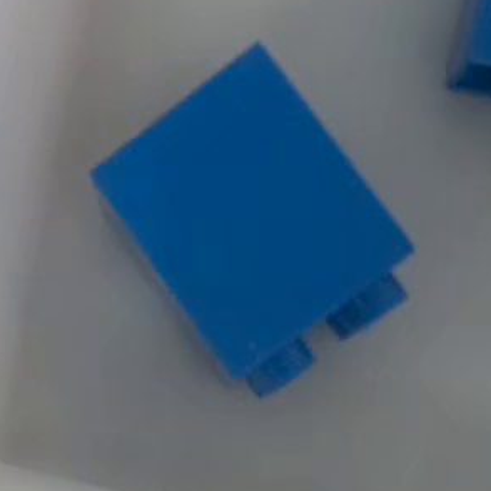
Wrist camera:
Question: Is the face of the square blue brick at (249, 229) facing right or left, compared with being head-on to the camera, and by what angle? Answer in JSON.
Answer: {"direction": "right", "degrees": 3}

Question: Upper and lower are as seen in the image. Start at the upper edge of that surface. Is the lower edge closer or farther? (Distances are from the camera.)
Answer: closer

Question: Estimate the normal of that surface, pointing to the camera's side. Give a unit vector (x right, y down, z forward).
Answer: x=0.05, y=-0.16, z=-0.99

